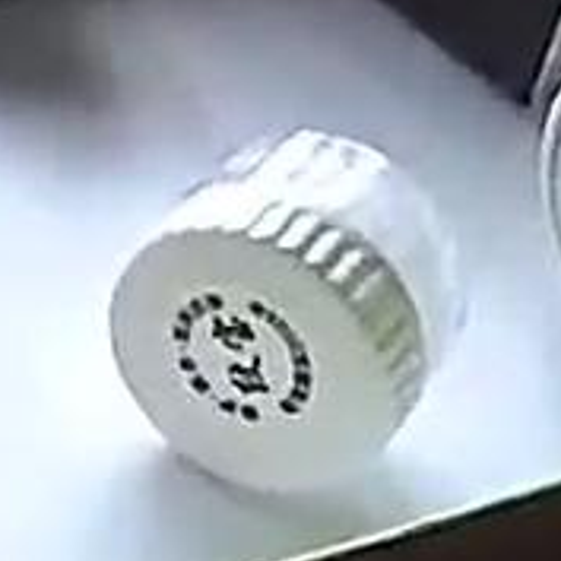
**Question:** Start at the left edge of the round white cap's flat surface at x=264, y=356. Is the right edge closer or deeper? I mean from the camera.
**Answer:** Closer.

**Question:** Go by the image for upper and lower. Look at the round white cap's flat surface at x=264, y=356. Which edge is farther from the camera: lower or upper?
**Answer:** The lower edge.

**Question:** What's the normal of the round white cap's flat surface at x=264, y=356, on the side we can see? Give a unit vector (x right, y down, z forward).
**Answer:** [-0.43, 0.48, -0.76]

